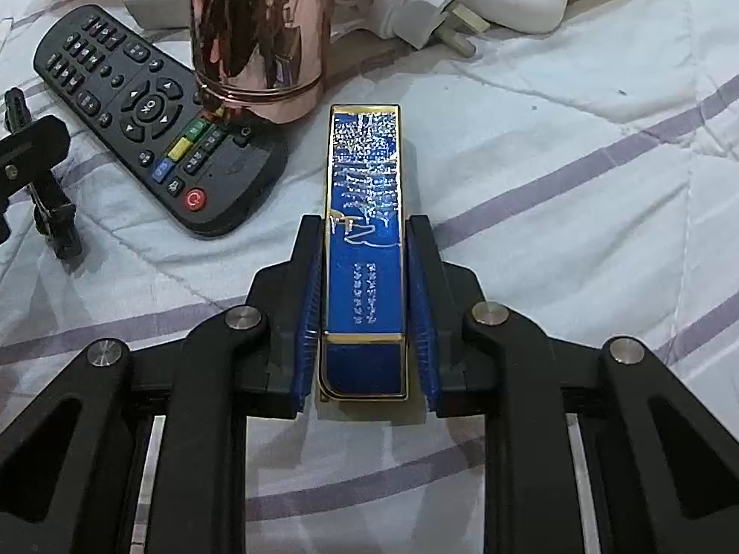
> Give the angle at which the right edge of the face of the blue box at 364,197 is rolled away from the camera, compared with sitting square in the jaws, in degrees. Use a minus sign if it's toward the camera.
-2
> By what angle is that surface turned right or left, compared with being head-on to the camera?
1 degree left
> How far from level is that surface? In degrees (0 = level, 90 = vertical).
9 degrees
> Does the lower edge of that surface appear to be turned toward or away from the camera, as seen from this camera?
toward
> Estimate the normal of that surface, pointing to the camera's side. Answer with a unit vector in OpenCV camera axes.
x=-0.01, y=-0.25, z=-0.97
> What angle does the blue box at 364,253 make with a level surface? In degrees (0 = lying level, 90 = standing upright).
0 degrees
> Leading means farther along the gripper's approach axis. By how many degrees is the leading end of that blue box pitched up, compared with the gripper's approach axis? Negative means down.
42
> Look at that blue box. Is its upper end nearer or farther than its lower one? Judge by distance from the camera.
farther
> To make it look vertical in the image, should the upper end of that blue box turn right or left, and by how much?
turn it 1 degree right
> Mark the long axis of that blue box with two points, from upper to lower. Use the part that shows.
360,105 and 367,399
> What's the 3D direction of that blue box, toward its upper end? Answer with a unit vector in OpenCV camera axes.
x=-0.03, y=-0.97, z=0.22
